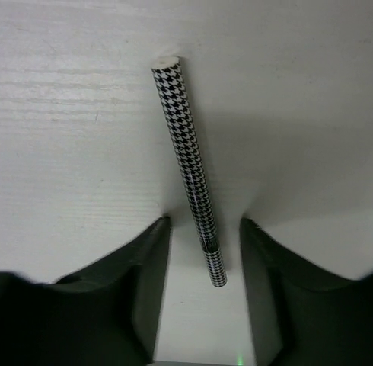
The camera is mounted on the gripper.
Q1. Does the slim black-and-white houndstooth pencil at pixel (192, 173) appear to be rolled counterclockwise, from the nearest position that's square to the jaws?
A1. yes

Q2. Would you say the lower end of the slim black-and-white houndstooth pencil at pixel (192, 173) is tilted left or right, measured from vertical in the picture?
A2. right

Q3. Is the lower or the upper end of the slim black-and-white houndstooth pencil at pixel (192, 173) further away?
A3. lower

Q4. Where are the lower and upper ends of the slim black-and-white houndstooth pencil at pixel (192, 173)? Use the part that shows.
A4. (220, 286) and (163, 57)

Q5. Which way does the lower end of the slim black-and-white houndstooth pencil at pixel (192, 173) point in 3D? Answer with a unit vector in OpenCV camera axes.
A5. [0.20, 0.73, 0.65]

